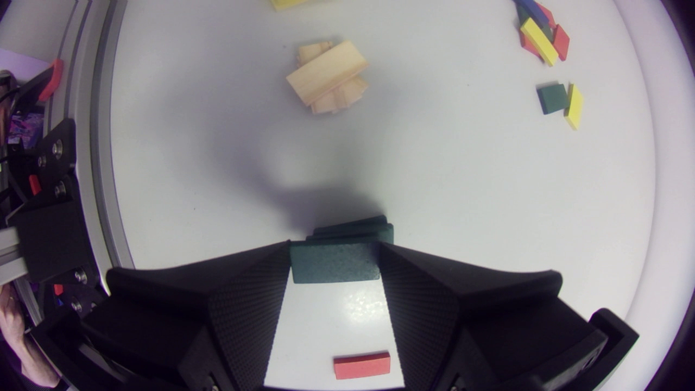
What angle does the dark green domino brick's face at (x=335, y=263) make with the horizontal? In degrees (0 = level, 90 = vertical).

8°

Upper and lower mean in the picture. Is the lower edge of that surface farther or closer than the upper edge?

Farther

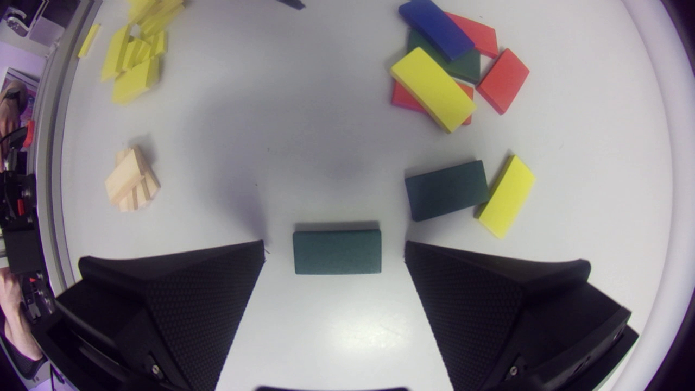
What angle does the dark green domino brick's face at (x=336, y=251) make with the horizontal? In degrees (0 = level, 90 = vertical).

1°

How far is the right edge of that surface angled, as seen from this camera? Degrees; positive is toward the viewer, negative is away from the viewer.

4

